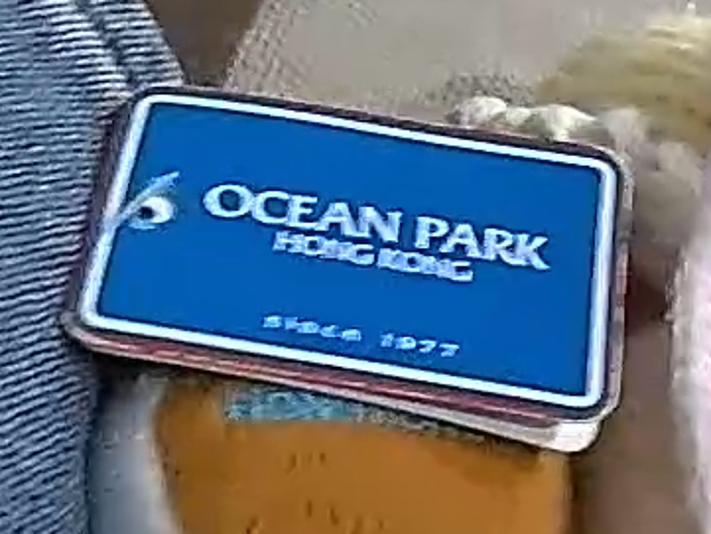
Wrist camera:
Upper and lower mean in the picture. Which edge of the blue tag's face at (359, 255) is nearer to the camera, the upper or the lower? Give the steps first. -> Normal (right, down, forward): (0.20, -0.56, -0.80)
Result: Lower.
